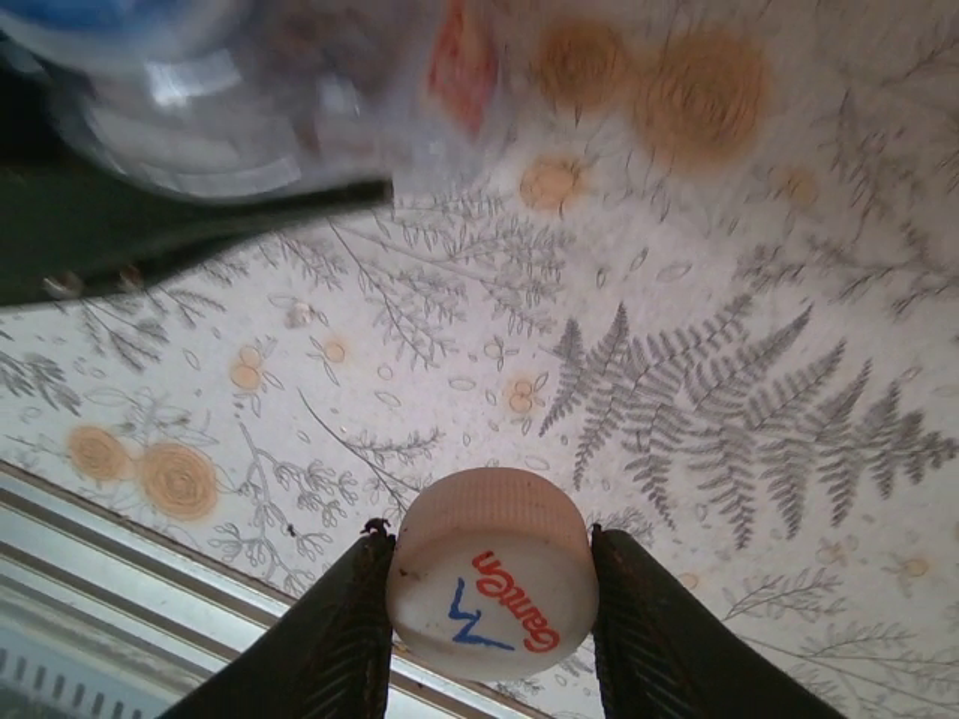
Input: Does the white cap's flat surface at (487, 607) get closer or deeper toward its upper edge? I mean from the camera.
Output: Closer
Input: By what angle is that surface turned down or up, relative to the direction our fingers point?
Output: Up by 8°
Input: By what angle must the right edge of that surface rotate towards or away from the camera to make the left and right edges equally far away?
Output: Turn it towards the camera by 1°
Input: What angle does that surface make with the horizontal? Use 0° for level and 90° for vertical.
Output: 8°
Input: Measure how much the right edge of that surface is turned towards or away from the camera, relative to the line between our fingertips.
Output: 0°
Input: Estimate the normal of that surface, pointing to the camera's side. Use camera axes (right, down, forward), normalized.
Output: [0.00, 0.32, -0.95]
